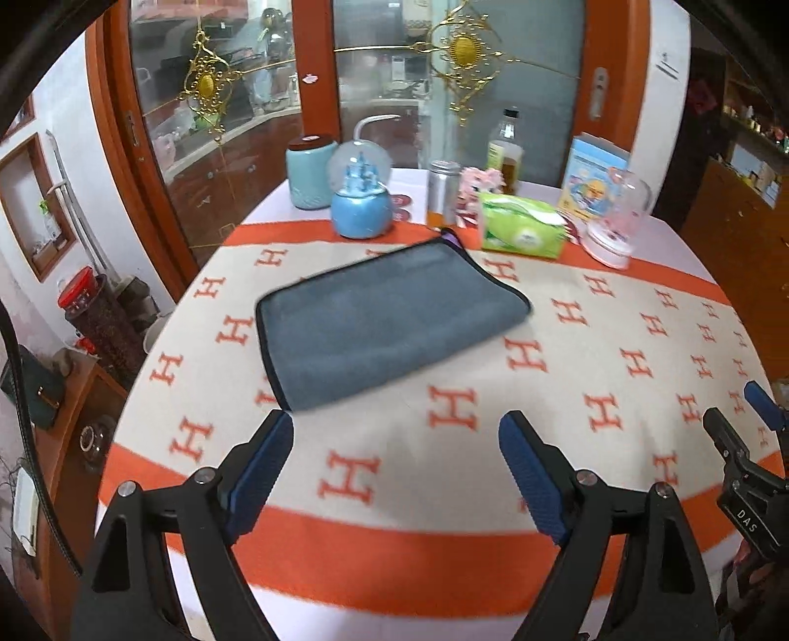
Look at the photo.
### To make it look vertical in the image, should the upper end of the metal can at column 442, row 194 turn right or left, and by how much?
Turn it left by 4°.

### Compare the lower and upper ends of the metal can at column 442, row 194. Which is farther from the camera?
The lower end.

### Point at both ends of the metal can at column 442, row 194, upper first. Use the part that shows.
column 445, row 160 and column 440, row 229

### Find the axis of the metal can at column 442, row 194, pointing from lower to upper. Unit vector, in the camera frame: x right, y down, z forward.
(0.01, -0.76, -0.65)

